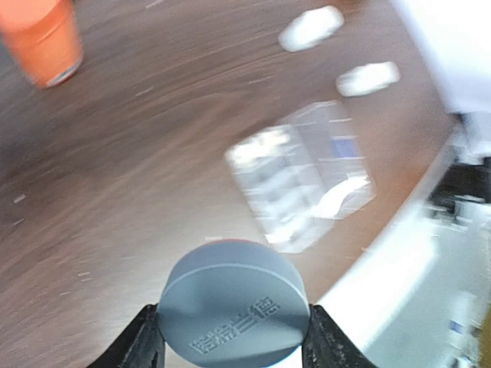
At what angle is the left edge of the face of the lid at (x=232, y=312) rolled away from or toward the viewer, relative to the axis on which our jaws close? away by 1 degree
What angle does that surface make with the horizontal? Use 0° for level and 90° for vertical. 27 degrees
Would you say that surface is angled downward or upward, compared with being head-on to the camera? down
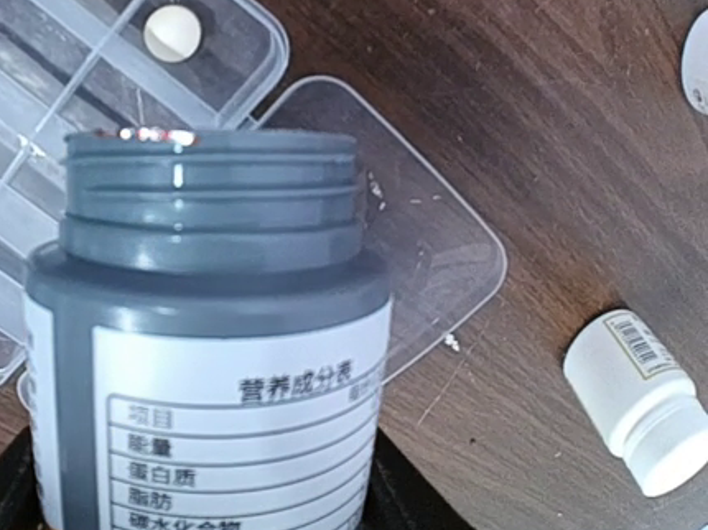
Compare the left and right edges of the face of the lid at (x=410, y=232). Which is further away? right
